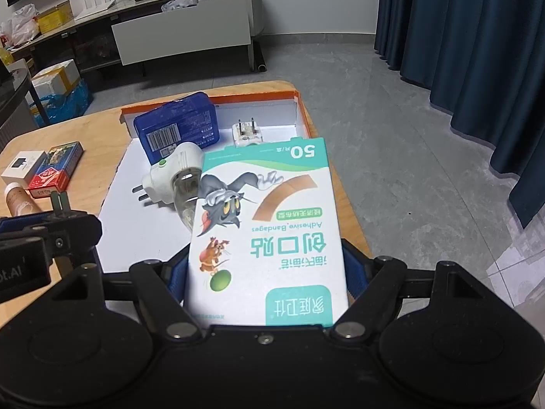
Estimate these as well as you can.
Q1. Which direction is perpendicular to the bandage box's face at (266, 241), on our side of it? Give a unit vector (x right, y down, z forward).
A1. [-0.16, -0.53, -0.84]

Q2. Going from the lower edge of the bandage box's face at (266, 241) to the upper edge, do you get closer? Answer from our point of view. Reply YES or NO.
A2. NO

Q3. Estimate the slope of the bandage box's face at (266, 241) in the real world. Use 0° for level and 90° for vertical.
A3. 10°

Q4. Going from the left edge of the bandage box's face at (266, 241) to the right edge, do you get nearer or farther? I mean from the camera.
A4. nearer

